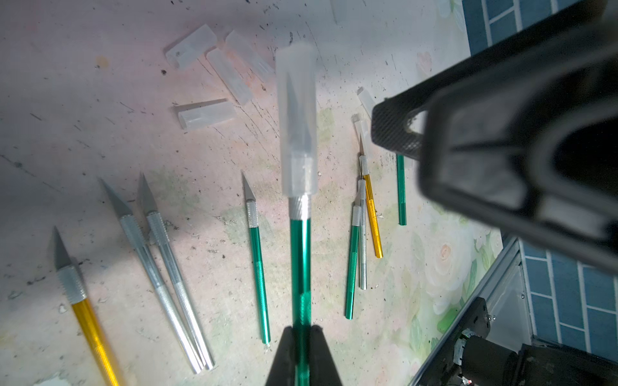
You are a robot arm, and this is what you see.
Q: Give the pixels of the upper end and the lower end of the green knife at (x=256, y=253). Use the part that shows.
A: (x=247, y=173) and (x=267, y=344)
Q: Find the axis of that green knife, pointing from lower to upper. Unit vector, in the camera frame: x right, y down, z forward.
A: [-0.11, -0.99, 0.00]
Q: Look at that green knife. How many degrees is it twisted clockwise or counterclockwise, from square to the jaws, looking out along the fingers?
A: Counterclockwise by 7°
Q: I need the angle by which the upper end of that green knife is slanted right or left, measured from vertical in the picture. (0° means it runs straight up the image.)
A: Left by 7°
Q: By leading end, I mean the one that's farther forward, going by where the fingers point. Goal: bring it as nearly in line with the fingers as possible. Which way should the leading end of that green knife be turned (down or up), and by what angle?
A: Turn it down by 66°
